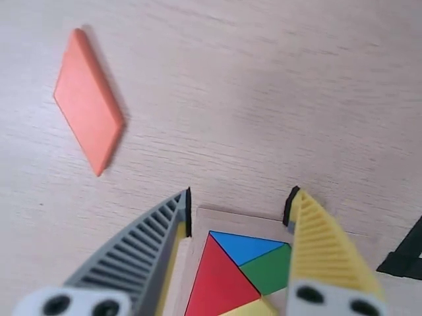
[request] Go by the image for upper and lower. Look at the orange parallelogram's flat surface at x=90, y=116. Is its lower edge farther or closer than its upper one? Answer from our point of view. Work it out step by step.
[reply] Normal (right, down, forward): (-0.03, 0.46, -0.89)
Result: farther
